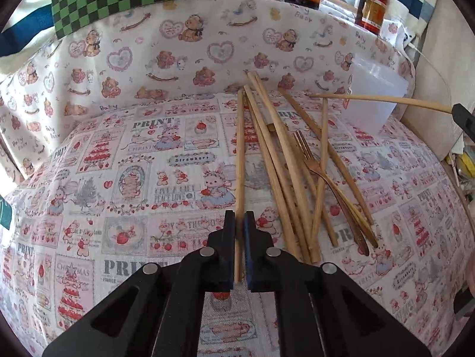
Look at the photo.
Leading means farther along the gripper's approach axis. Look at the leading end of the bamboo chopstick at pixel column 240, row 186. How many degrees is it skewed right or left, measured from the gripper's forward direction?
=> 2 degrees right
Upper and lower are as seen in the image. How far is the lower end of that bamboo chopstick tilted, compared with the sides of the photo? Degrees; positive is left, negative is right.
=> 1
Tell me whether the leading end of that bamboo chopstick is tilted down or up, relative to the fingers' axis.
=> up
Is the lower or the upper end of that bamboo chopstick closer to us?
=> the lower end
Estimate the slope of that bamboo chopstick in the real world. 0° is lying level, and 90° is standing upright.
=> 1 degree
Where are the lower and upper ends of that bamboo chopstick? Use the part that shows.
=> column 238, row 282 and column 241, row 89
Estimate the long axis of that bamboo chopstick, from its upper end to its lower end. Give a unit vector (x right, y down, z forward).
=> (-0.02, 0.81, -0.58)
